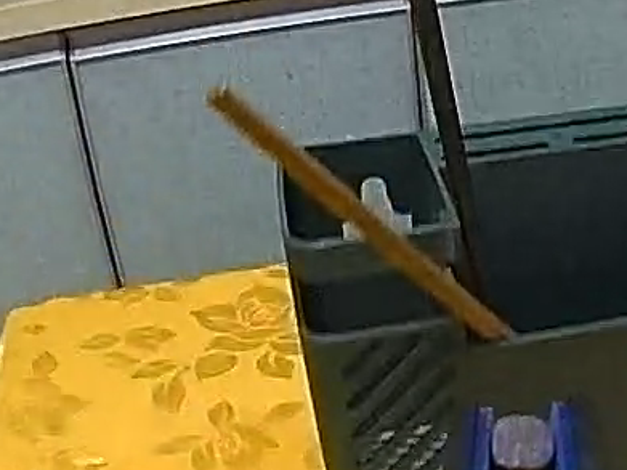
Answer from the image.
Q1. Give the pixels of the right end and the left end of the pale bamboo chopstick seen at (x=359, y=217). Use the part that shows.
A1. (x=507, y=344) and (x=213, y=89)

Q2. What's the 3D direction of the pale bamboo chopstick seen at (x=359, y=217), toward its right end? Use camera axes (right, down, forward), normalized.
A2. [0.61, 0.49, 0.62]

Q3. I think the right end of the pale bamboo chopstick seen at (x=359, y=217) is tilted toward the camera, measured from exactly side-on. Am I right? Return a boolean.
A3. false

